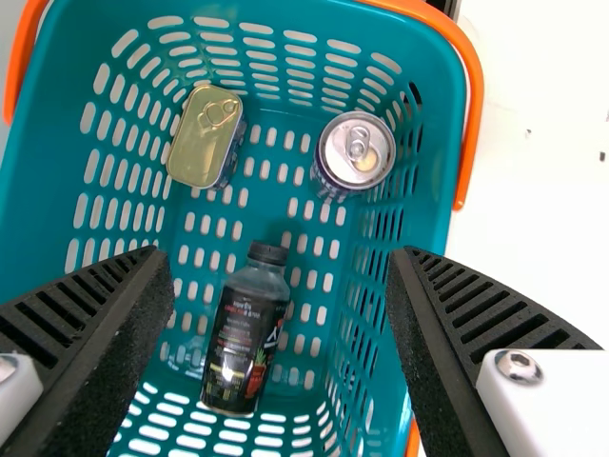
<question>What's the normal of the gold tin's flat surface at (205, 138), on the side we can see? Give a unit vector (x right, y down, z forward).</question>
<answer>x=-0.03, y=-0.03, z=-1.00</answer>
